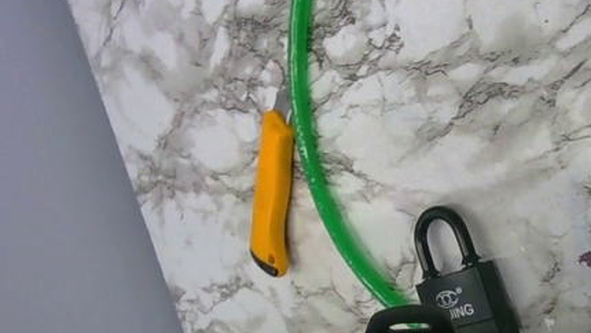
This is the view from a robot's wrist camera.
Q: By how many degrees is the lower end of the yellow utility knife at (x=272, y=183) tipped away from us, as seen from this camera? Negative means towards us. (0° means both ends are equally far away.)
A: 19
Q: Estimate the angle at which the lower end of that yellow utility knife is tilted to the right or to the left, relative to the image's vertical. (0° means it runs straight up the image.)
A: 5° left
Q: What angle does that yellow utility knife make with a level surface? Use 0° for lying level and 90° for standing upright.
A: 4°
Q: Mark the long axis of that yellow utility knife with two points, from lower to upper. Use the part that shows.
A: (x=264, y=275) and (x=281, y=86)
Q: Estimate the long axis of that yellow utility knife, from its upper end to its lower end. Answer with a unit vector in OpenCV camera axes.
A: (-0.12, 0.95, 0.28)
